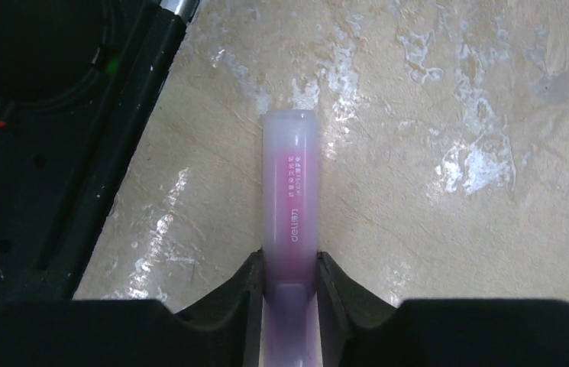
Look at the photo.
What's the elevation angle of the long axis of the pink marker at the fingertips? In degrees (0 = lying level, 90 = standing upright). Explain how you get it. Ends: upper <291, 110>; lower <288, 366>
Axis, lower to upper (right, down, forward): x=0.01, y=-1.00, z=0.00
Up: x=-0.03, y=0.03, z=-1.00
Result: 2°.
